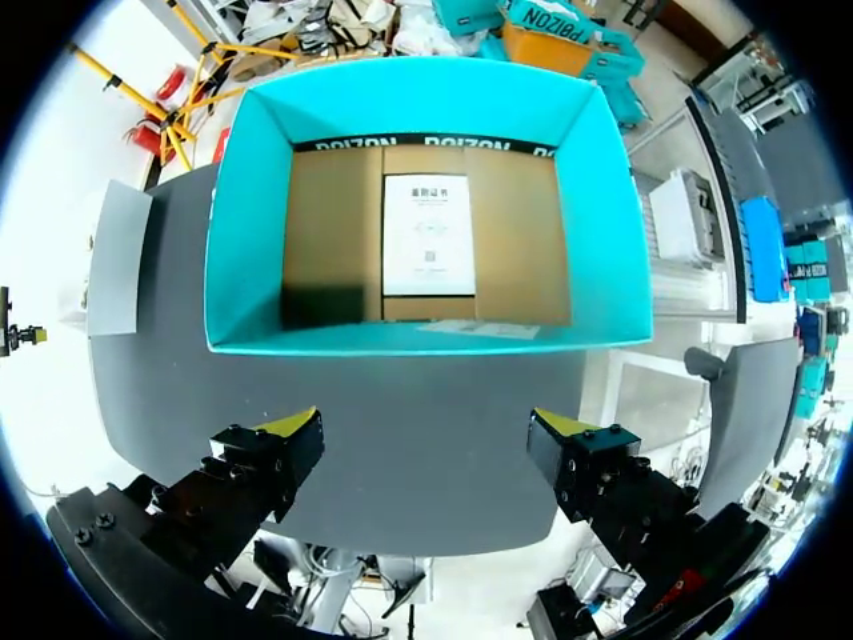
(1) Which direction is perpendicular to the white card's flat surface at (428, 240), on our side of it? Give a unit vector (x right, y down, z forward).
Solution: [0.00, 0.03, -1.00]
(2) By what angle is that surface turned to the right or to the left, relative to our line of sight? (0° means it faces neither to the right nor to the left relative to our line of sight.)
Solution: Right by 1°.
